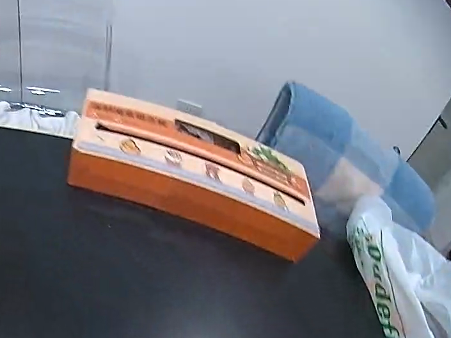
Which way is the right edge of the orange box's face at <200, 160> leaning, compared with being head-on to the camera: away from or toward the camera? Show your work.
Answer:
Normal (right, down, forward): (0.42, -0.67, -0.61)
Result: away from the camera
